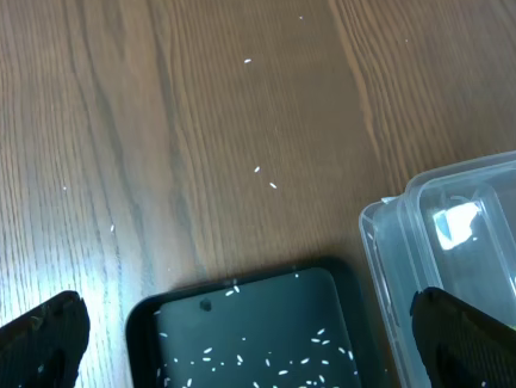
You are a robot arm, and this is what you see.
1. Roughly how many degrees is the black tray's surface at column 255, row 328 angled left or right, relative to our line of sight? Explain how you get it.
Normal (right, down, forward): [0.10, -0.17, -0.98]
Result: 5 deg right
